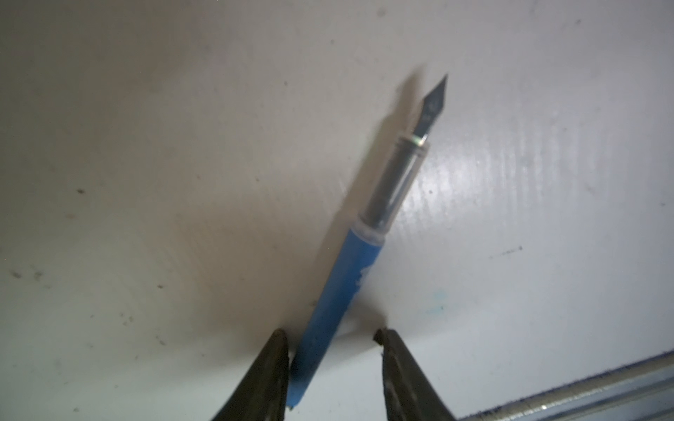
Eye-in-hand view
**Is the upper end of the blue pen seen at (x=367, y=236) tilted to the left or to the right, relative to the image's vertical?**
Right

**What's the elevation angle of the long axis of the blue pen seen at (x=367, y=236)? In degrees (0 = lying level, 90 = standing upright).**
6 degrees

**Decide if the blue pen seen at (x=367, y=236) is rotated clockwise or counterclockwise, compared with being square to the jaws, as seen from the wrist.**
CW

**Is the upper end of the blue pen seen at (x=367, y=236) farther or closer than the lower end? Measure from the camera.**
Closer

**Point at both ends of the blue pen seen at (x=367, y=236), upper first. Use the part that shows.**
(x=447, y=76) and (x=283, y=402)

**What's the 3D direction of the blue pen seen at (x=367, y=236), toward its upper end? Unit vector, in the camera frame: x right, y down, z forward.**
[0.43, -0.87, -0.23]

